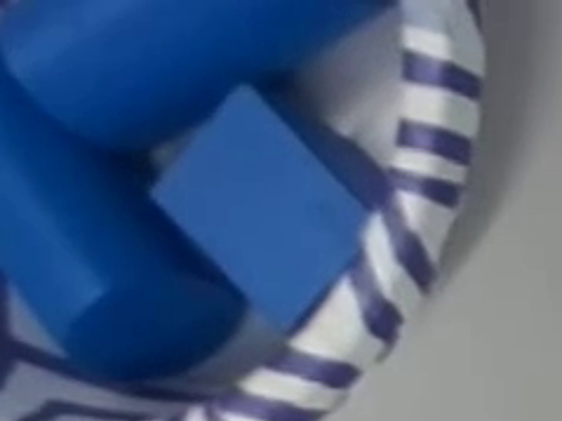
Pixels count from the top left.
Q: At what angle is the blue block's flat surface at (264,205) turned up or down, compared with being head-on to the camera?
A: Up by 12 degrees.
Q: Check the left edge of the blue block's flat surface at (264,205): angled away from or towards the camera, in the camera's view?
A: Away.
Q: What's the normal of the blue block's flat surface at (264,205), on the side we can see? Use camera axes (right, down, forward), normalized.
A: (-0.68, -0.16, -0.72)
